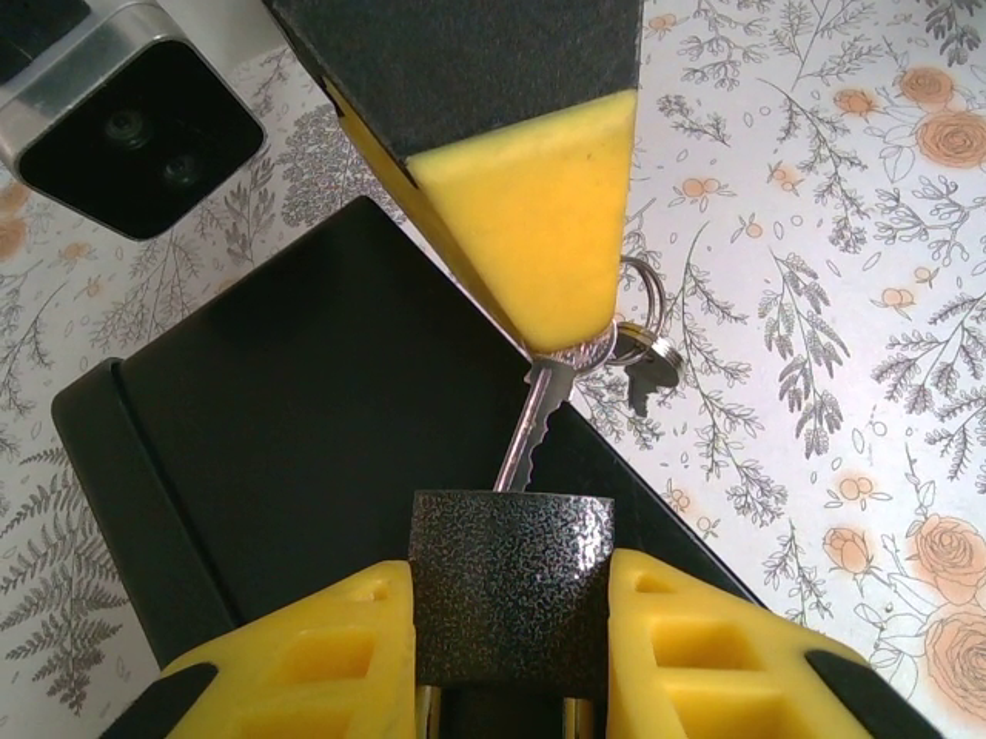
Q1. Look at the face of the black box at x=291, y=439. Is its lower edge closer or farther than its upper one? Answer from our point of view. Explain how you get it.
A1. Normal (right, down, forward): x=-0.17, y=-0.42, z=-0.89
Result: closer

